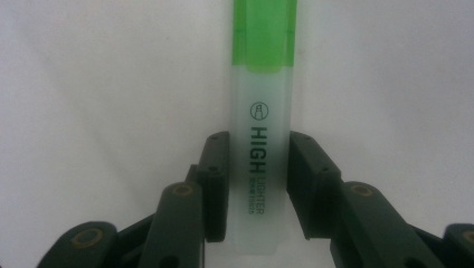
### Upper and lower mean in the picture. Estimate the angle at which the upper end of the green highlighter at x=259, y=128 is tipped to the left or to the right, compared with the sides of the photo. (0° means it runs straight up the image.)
Right by 2 degrees.

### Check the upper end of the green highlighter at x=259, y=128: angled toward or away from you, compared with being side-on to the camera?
Toward.

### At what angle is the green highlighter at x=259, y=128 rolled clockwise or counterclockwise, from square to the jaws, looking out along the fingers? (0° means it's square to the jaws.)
0 degrees.

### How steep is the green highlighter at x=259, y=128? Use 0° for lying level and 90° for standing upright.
1 degree.

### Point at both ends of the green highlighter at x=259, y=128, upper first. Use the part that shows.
x=263, y=0 and x=255, y=254

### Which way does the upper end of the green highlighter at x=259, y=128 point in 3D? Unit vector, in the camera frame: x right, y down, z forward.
(0.01, -0.98, -0.19)

